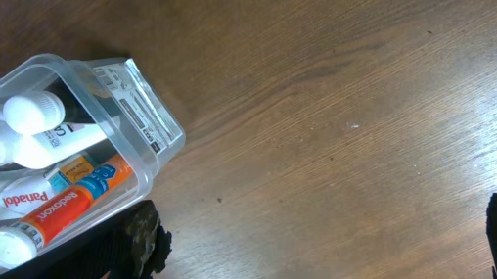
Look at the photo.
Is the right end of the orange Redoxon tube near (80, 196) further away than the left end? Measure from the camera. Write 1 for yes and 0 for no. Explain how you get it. Ends: right (126, 162); left (23, 238)
Axis, left to right (right, down, forward): x=0.27, y=-0.40, z=0.88
Result: 1
